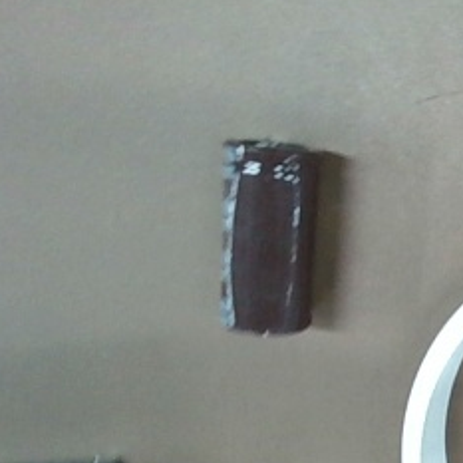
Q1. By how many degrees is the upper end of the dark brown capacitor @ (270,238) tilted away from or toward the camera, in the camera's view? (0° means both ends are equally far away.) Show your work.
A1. Ends: upper (271,142); lower (269,333)
Axis, lower to upper (right, down, forward): (0.03, -0.99, -0.14)
Result: 9 deg toward the camera

